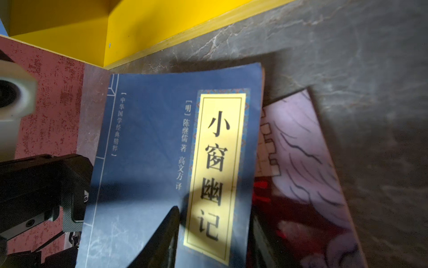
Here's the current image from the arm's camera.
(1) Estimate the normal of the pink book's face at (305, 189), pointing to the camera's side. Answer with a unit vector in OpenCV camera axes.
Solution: x=-0.67, y=-0.07, z=-0.73
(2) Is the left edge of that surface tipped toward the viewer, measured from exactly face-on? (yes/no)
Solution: No
